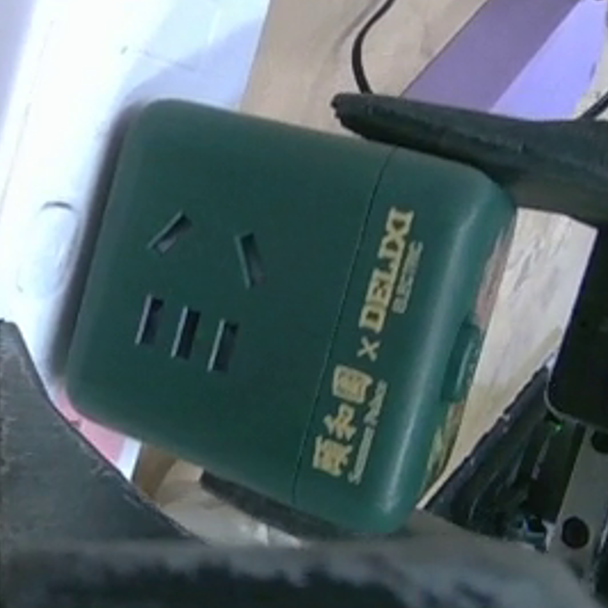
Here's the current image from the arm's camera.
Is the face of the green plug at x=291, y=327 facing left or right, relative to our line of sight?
Left.

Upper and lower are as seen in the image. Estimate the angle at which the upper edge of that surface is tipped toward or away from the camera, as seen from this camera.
Toward the camera by 3°.

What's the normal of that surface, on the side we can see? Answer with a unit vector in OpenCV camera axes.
x=-0.19, y=0.03, z=-0.98

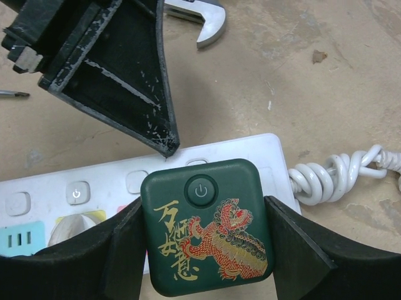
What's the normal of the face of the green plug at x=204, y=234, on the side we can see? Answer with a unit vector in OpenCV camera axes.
x=-0.02, y=-0.17, z=-0.98

